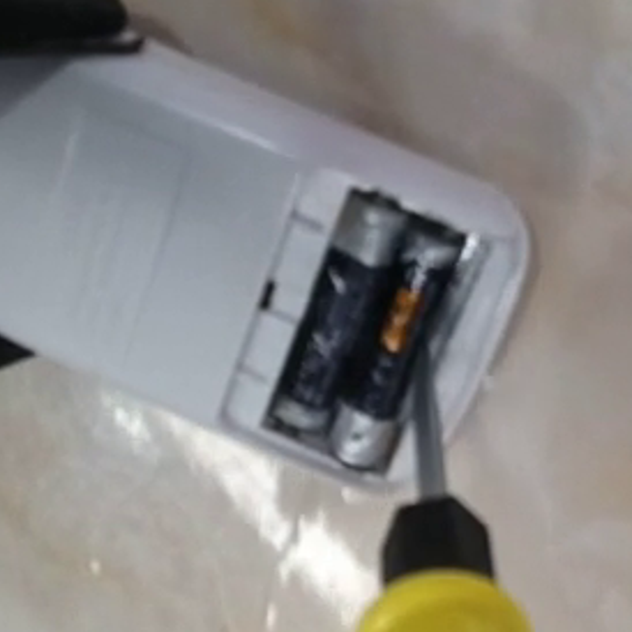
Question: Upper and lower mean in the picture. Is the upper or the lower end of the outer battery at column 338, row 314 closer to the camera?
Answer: the upper end

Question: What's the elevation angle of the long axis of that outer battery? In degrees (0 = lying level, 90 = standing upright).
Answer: 11°

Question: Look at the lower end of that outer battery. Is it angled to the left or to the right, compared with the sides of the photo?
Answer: to the left

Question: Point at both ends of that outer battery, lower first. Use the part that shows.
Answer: column 292, row 428 and column 383, row 200

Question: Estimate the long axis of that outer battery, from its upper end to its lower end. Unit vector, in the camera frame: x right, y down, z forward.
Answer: x=-0.32, y=0.82, z=0.47

